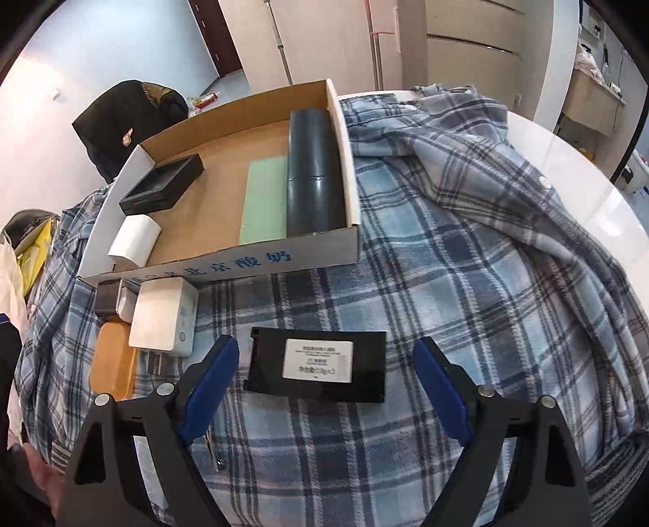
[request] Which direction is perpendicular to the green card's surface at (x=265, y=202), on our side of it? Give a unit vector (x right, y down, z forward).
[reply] [-0.15, -0.39, -0.91]
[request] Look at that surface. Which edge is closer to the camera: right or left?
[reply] The right edge.
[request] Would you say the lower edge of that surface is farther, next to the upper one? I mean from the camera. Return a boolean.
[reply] False
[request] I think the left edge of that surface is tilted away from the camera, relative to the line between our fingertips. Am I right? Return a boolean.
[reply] True
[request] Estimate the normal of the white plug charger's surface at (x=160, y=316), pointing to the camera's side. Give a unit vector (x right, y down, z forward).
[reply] [-0.13, -0.47, -0.87]
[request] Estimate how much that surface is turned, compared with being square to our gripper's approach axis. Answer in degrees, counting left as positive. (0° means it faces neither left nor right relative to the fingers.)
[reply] 11
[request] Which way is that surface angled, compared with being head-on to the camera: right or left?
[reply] Left.
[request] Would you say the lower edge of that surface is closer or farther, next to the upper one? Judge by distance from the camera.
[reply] Closer.
